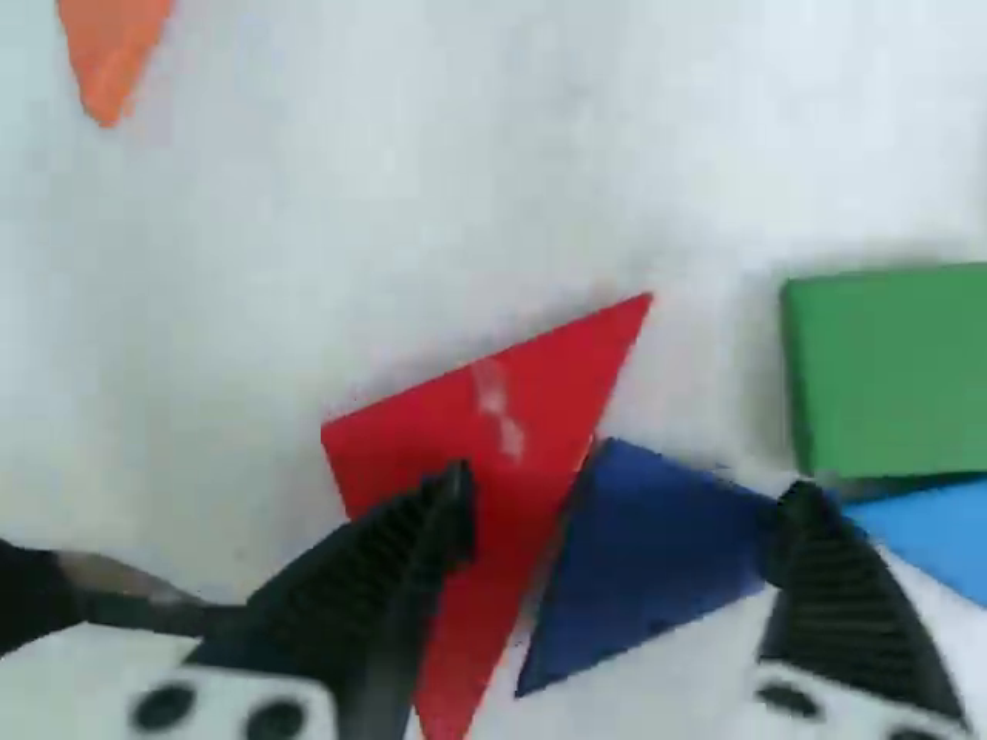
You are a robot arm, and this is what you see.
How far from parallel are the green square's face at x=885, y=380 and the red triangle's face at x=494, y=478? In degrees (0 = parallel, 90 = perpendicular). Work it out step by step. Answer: Normal (right, down, forward): (-0.11, -0.03, -0.99)
Other normal: (-0.12, 0.02, -0.99)
Result: 2 deg
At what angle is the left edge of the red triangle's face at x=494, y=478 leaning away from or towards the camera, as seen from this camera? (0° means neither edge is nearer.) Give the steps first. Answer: Normal (right, down, forward): (-0.12, 0.02, -0.99)
Result: Away by 7 deg
